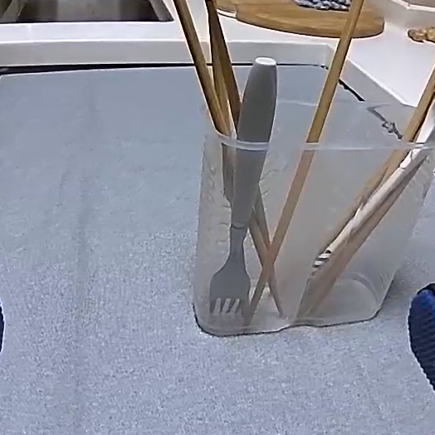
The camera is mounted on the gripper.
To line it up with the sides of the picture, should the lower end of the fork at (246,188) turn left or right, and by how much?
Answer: Turn it 9° right
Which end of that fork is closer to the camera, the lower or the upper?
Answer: The upper end
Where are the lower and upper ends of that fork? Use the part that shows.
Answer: (226,318) and (264,59)
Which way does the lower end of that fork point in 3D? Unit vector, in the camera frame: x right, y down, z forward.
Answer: (-0.09, 0.77, 0.63)
